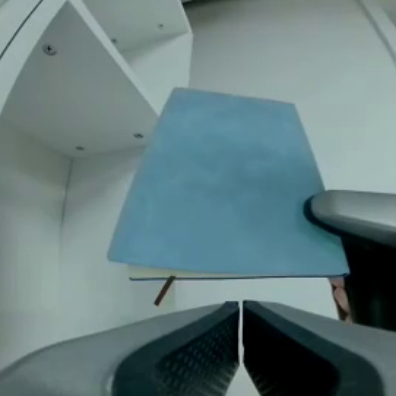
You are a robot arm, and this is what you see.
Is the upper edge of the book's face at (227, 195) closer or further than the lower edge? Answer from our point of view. Further.
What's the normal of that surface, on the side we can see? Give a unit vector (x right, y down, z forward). [-0.01, -0.61, -0.80]
